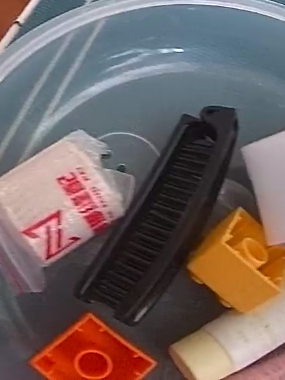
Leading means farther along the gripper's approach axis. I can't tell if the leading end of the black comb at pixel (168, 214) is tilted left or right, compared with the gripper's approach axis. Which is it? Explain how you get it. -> Ends: upper (226, 105); lower (104, 317)
Axis, lower to upper (right, down, forward): [0.48, -0.84, 0.25]
Fingers: [0.01, -0.73, 0.68]
Result: right
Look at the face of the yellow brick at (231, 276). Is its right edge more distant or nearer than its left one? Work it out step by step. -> Normal (right, down, forward): [-0.40, 0.35, -0.85]
Result: nearer
